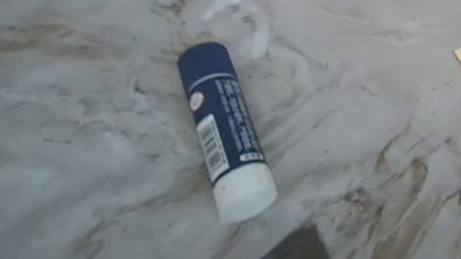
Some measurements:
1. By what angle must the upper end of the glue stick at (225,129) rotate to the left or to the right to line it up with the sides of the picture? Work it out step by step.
Ends: upper (199,44); lower (251,216)
Result: Turn it 17 degrees to the right
